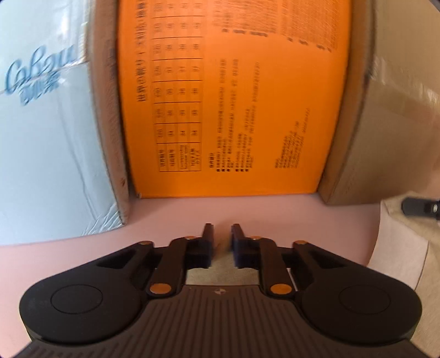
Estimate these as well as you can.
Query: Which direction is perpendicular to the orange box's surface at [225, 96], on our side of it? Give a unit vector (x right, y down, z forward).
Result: [0.09, 0.54, -0.84]
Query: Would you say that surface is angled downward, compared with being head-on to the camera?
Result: yep
